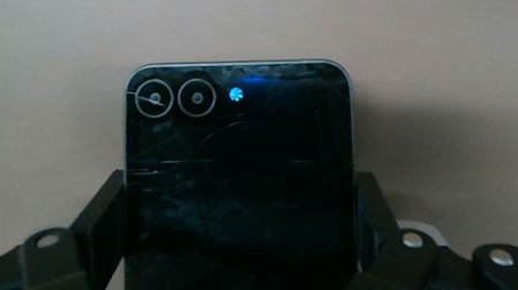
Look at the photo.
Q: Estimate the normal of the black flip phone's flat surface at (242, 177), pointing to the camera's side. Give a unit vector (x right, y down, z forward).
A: [-0.01, 0.17, -0.99]
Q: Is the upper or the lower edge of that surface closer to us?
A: The upper edge.
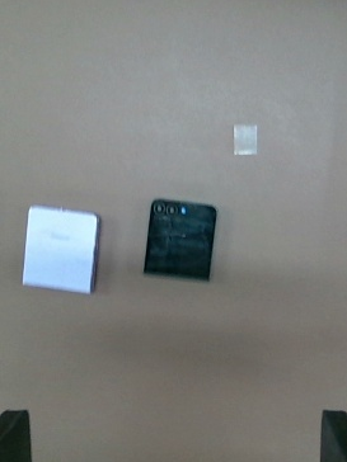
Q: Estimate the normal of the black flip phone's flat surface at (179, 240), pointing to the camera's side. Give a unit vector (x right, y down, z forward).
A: [-0.07, 0.12, -0.99]
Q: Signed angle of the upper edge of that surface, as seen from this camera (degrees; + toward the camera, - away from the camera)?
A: 8
